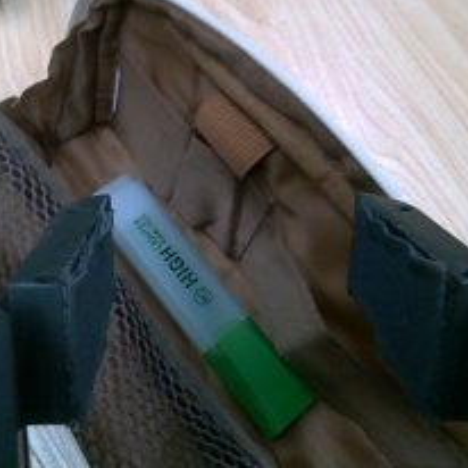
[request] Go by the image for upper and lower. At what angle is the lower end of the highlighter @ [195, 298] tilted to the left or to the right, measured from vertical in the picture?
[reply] 37° to the right
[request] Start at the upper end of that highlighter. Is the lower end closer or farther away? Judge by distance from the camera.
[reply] closer
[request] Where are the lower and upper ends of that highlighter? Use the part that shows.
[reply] [291, 424] and [109, 184]
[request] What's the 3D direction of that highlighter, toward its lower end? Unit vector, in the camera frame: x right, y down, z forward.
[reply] x=0.62, y=0.76, z=-0.18
